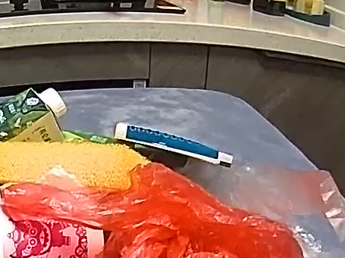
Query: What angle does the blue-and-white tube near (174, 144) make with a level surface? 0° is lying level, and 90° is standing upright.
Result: 9°
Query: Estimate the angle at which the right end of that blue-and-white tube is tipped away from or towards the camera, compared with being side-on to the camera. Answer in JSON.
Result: {"direction": "away", "degrees": 5}
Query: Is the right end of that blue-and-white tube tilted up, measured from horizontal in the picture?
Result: no
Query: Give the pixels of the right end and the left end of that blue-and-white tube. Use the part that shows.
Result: (232, 161) and (114, 130)
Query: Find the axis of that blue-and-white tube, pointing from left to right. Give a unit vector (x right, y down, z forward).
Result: [0.97, 0.24, 0.07]
